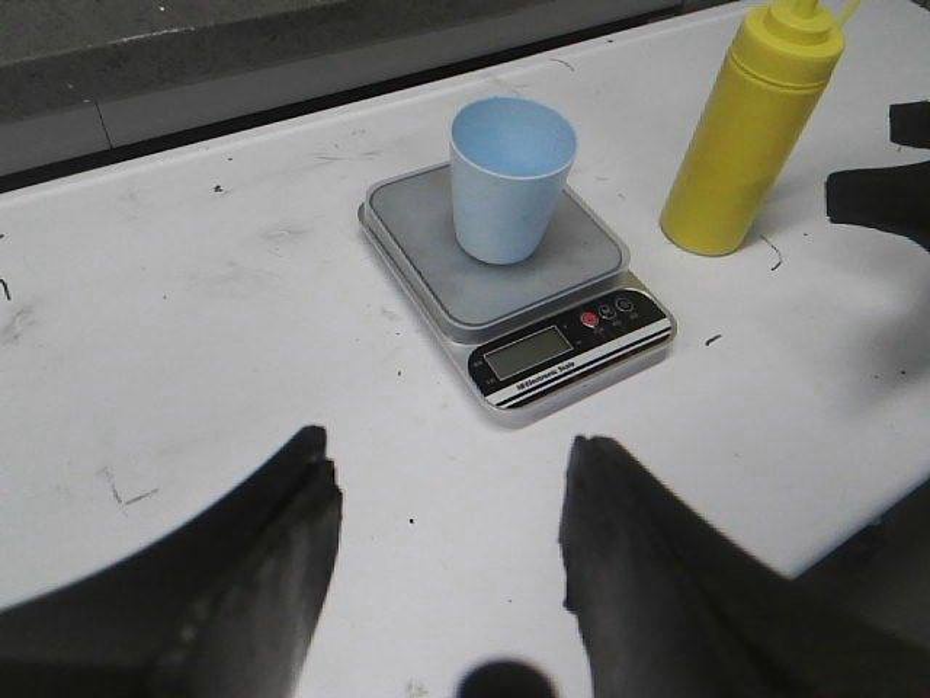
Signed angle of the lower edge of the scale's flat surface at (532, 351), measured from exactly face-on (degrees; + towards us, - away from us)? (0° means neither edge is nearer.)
32
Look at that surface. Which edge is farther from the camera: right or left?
Right
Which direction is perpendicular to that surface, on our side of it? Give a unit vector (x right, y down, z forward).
(0.14, -0.52, -0.84)
